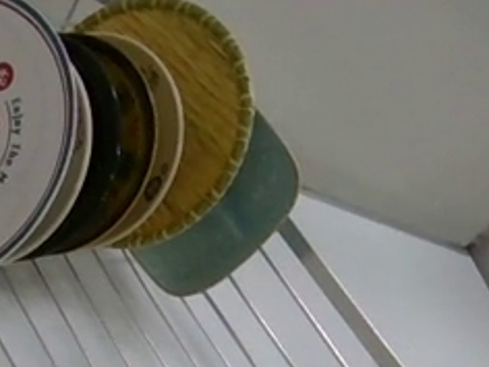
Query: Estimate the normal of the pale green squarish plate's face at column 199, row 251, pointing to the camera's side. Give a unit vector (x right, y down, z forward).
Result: x=-0.29, y=-0.01, z=-0.96
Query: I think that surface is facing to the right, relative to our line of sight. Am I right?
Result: No.
